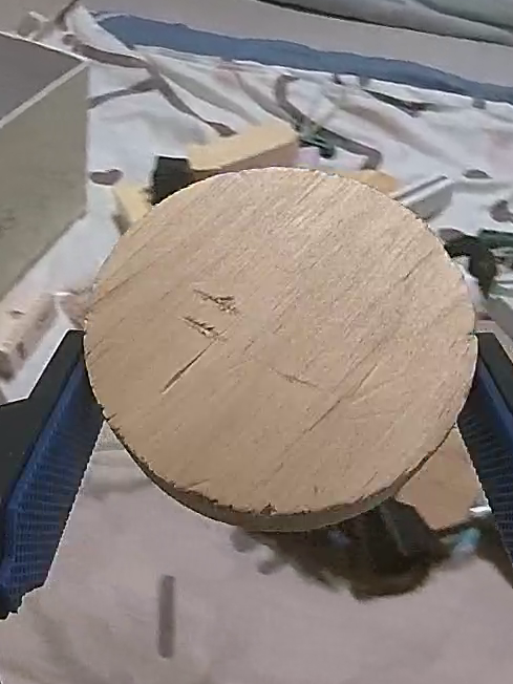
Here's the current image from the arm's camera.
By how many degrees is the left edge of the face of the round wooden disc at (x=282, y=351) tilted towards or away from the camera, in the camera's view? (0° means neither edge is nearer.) away from the camera by 1 degree
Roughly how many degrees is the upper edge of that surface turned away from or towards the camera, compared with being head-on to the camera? away from the camera by 25 degrees
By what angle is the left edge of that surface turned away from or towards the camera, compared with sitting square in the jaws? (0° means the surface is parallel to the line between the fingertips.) away from the camera by 1 degree
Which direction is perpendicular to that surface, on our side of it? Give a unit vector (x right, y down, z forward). [-0.04, -0.44, -0.90]
